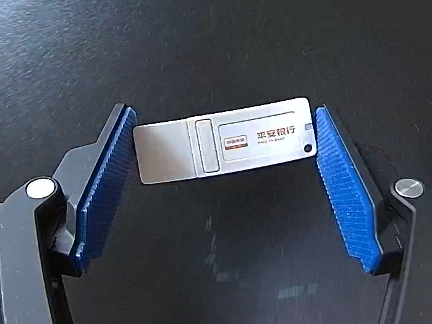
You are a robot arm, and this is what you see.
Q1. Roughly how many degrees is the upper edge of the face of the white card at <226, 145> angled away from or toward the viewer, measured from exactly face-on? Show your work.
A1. Normal (right, down, forward): x=0.00, y=0.16, z=-0.99
Result: Toward the viewer by 7 degrees.

